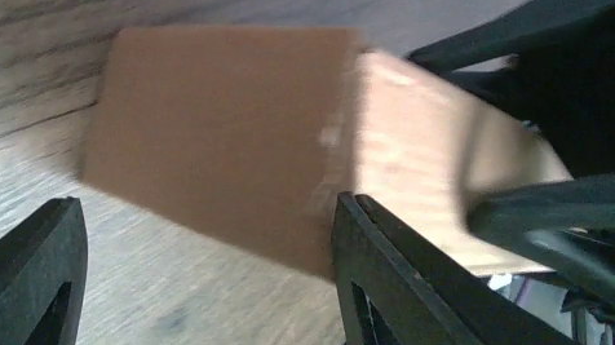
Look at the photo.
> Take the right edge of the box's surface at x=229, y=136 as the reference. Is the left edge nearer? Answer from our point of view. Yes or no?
No.
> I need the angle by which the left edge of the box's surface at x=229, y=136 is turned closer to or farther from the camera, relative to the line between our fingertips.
Farther by 44°.
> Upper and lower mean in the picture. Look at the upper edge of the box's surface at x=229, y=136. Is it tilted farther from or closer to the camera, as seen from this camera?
Farther.
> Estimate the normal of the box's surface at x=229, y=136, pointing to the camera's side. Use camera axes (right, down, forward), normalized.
[-0.55, -0.10, -0.83]
